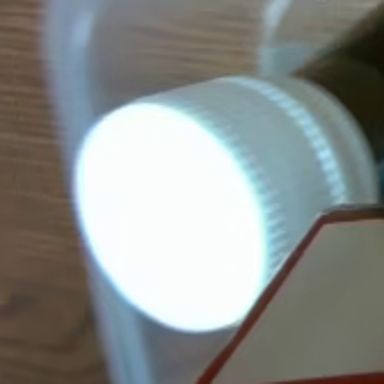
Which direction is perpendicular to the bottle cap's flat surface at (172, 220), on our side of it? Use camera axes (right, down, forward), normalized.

[-0.72, 0.30, -0.63]

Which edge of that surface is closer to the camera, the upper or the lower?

upper

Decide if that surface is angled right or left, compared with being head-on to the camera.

left

